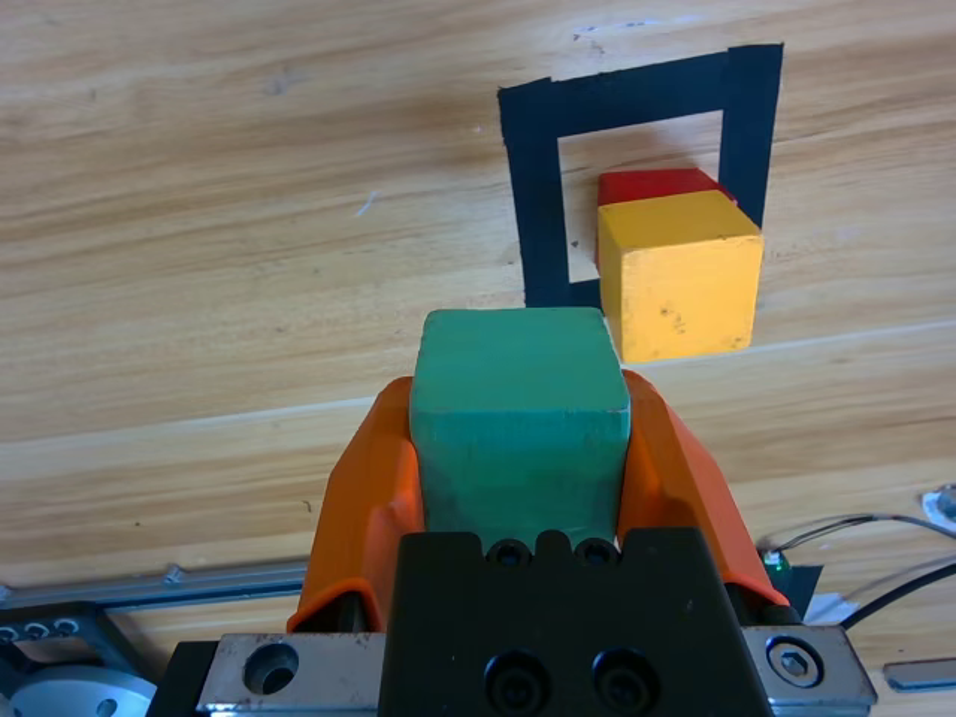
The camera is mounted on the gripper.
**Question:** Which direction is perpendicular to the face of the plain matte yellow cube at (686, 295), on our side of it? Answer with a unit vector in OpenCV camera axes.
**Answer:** (-0.01, 0.54, -0.84)

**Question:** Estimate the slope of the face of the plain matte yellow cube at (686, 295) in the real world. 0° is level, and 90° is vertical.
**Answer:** 1°.

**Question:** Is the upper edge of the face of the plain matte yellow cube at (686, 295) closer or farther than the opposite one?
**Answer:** Closer.

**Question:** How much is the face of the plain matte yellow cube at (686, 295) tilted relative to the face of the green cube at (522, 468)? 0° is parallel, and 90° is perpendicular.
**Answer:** 3°.

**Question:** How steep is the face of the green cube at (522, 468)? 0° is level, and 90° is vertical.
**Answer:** 4°.

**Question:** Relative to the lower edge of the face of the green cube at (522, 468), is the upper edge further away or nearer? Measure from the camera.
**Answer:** Nearer.

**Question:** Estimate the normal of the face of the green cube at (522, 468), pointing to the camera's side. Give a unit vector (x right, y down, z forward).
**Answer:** (-0.01, 0.50, -0.87)

